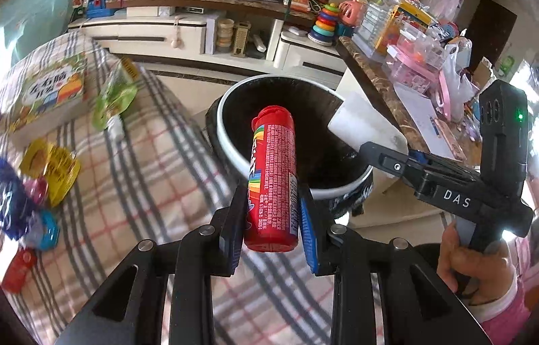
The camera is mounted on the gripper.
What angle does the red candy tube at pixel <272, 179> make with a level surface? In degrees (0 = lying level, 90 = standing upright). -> 6°
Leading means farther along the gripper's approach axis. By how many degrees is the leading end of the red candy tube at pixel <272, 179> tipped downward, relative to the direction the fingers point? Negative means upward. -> -38
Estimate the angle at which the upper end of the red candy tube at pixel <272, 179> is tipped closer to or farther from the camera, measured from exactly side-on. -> 29° farther
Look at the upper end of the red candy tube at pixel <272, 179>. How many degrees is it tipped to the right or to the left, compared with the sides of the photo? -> 2° right
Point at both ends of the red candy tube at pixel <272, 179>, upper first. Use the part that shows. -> <275, 105> and <270, 252>
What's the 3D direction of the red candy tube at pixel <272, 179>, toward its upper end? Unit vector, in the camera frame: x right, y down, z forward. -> [0.04, -0.89, 0.46]
